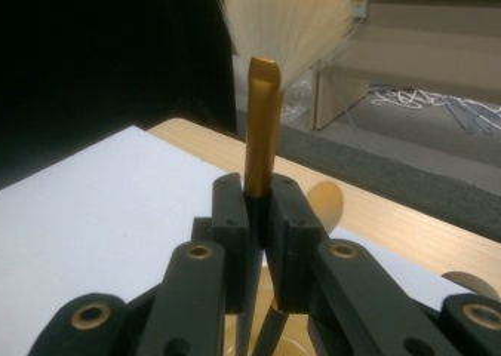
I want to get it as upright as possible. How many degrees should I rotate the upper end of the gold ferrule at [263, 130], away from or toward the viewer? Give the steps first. Ends: upper [268, 58]; lower [258, 197]
Axis, lower to upper (right, down, forward): [0.05, -0.88, -0.47]
Up: [0.00, -0.80, -0.60]
Result: turn it toward the viewer by 9 degrees
